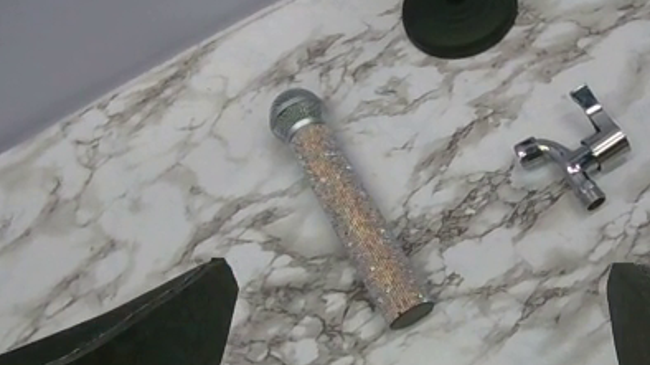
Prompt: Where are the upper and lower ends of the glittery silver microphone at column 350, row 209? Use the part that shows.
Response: column 285, row 92 and column 414, row 323

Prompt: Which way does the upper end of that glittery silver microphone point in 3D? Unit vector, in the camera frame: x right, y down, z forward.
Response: (-0.41, -0.76, 0.51)

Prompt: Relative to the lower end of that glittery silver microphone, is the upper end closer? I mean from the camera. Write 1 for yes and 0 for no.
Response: 0

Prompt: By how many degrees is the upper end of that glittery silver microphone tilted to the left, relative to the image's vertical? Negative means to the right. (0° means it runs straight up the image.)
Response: 29

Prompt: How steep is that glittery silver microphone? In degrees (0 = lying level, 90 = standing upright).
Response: 2°

